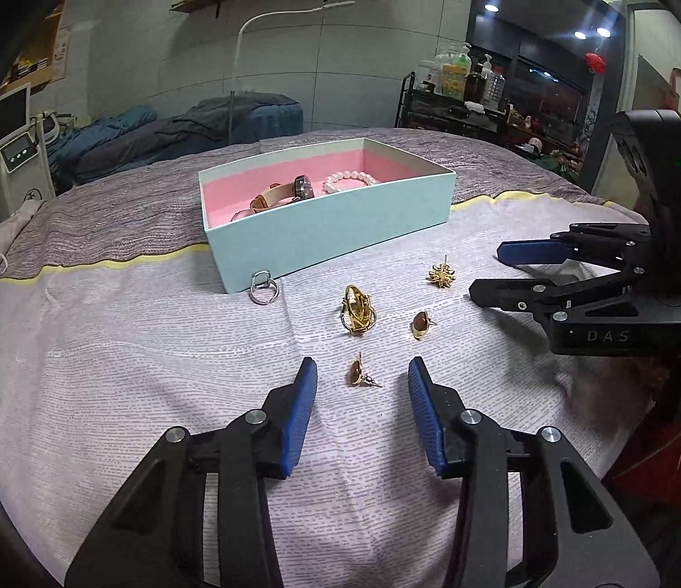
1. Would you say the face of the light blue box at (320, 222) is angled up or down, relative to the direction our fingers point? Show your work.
Normal (right, down, forward): (0.48, 0.58, -0.66)
Fingers: (0.06, -0.27, 0.96)
Result: Down
